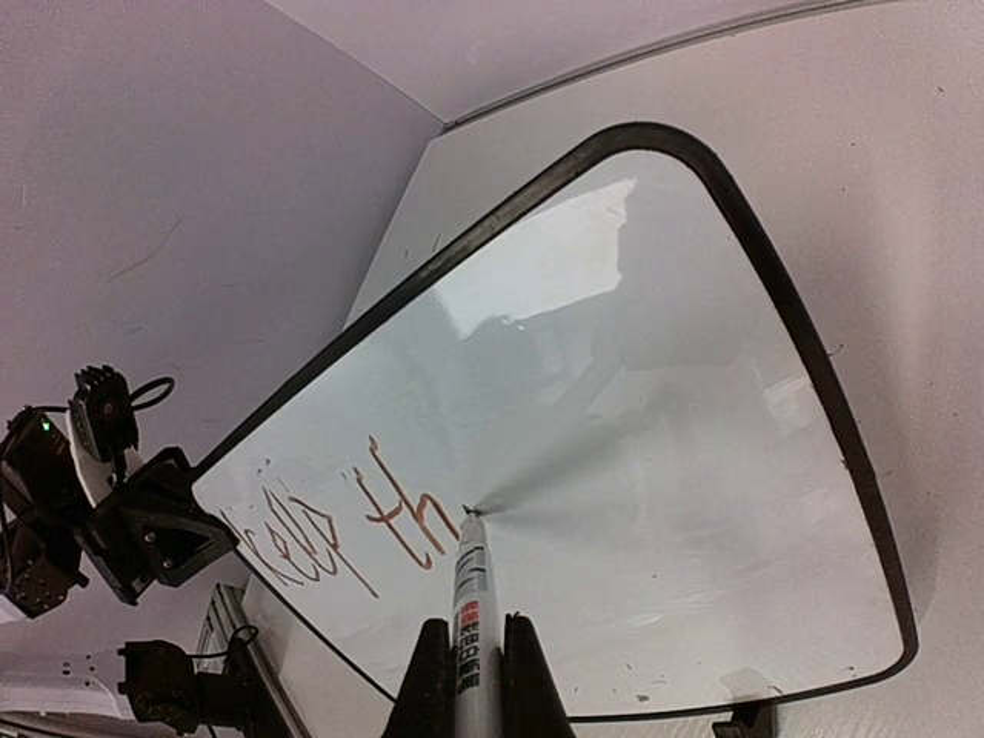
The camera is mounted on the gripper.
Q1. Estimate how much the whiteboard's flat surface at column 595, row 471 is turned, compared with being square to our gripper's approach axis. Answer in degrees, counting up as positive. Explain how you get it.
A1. Normal (right, down, forward): (-0.36, 0.47, -0.80)
Fingers: (-0.02, -0.44, 0.90)
Result: -4

